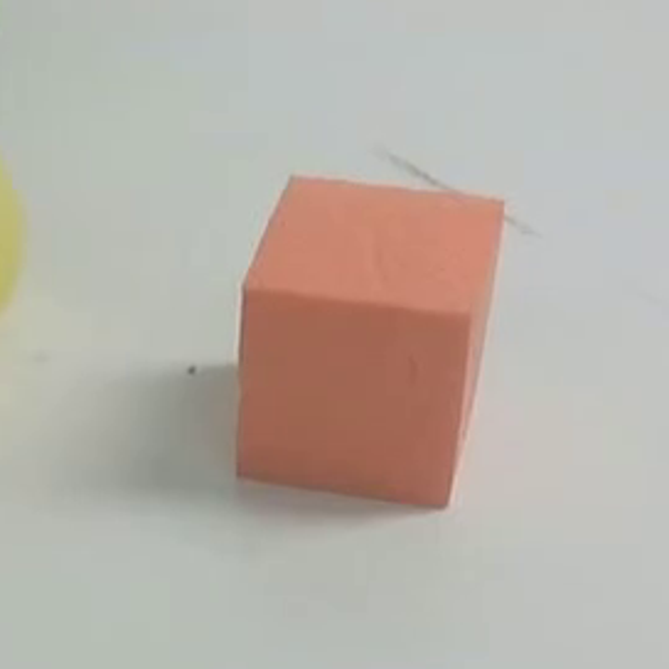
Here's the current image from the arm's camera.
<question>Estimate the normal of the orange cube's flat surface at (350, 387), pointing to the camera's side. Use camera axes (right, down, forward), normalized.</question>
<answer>x=-0.16, y=0.56, z=-0.81</answer>
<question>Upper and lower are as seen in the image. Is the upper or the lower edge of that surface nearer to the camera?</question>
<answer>upper</answer>
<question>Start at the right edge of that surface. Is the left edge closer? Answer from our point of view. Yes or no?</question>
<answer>no</answer>
